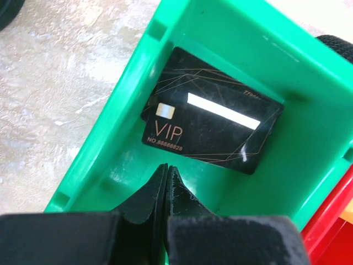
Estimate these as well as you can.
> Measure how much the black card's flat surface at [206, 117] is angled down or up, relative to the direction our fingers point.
Up by 37°
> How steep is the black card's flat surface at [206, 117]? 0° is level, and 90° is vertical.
2°
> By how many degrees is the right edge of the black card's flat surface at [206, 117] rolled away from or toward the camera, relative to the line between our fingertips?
Away by 3°
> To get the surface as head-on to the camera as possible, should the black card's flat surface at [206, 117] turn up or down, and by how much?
Turn it up by 7°
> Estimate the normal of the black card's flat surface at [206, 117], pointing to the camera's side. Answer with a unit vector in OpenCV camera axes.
x=0.06, y=0.19, z=-0.98
